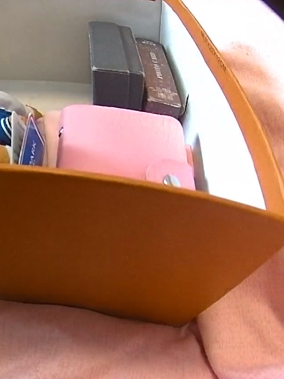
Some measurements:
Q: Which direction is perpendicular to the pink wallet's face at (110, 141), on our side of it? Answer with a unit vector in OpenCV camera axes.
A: [0.21, -0.53, -0.82]
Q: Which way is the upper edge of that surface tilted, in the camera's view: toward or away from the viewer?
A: Away from the viewer.
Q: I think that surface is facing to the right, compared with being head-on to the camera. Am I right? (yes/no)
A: Yes.
